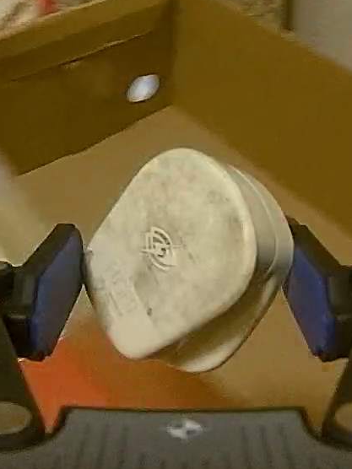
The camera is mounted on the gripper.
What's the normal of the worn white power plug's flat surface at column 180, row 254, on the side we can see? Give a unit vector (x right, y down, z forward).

x=-0.58, y=-0.14, z=-0.80

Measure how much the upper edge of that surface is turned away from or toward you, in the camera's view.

Away from me by 8°

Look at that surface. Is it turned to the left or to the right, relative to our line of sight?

To the left

